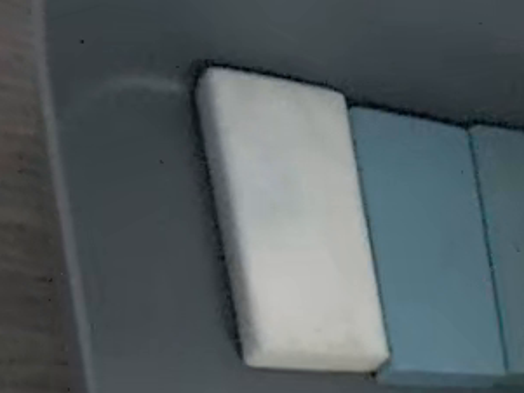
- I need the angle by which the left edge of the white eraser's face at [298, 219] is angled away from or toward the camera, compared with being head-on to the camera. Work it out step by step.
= Normal (right, down, forward): x=0.33, y=-0.39, z=-0.86
Result: toward the camera by 22°
